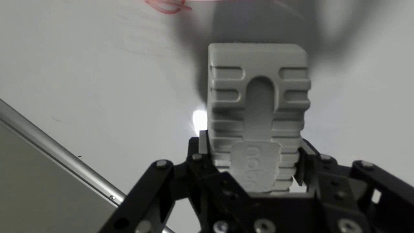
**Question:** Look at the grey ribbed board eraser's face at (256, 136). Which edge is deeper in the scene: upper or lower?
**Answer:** the lower edge

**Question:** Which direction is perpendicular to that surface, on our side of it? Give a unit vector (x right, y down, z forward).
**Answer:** x=0.03, y=0.36, z=-0.93

